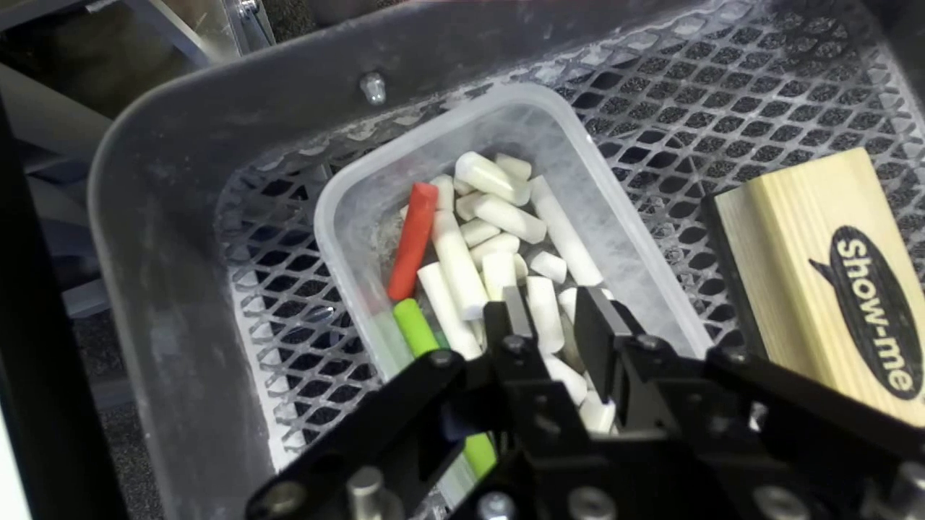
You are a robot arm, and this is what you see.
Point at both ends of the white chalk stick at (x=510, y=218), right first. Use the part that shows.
(x=544, y=237) and (x=476, y=200)
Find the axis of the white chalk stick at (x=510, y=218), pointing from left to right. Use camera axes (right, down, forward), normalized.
x=0.88, y=0.45, z=0.14
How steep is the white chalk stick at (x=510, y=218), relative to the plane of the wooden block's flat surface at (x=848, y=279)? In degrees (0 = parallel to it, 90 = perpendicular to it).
13 degrees
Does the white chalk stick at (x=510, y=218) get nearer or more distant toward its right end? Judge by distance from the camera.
more distant
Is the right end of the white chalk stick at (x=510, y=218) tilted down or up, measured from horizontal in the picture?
down
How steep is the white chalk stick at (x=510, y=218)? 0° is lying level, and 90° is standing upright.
10 degrees
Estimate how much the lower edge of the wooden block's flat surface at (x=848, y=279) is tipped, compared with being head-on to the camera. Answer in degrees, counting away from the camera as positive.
-5
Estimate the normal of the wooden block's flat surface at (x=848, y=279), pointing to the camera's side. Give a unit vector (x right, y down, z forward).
x=-0.04, y=-0.10, z=-0.99
